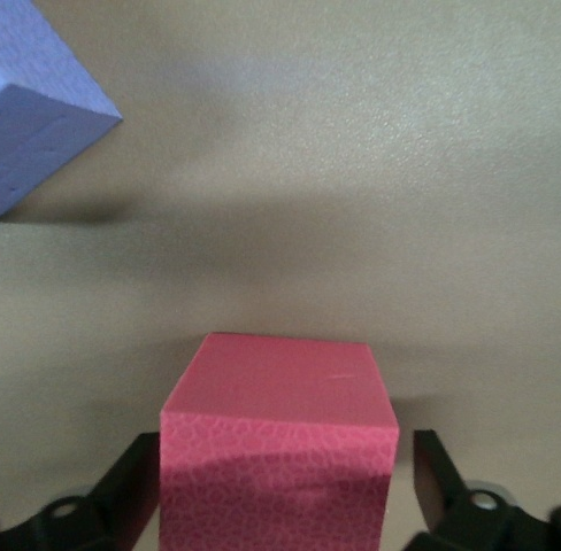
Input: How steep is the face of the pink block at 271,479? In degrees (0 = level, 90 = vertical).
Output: 2 degrees
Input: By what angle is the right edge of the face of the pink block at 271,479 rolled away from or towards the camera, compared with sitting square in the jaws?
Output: 1 degree away from the camera
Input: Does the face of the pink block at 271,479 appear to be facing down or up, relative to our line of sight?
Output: Down
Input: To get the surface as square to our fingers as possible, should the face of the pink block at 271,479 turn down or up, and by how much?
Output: Turn it 5 degrees up
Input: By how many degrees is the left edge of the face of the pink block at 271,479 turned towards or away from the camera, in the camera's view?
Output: 5 degrees away from the camera
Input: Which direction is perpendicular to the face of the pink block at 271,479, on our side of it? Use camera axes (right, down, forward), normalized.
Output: [-0.06, 0.19, -0.98]
